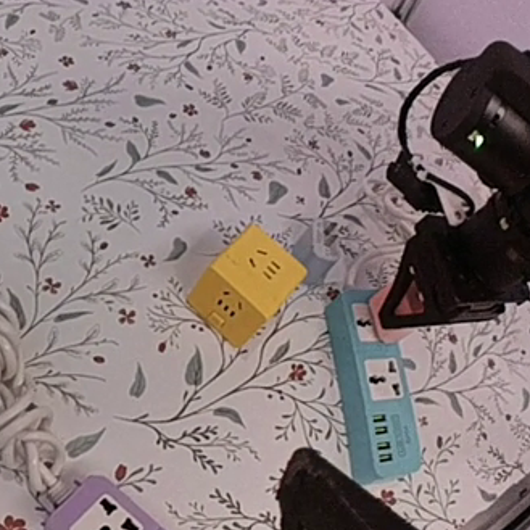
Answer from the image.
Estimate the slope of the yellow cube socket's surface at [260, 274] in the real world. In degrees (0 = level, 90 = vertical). 0 degrees
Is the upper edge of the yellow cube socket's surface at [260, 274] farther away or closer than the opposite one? Farther away
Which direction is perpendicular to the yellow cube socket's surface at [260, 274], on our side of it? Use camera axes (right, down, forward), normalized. [0.39, -0.50, -0.77]
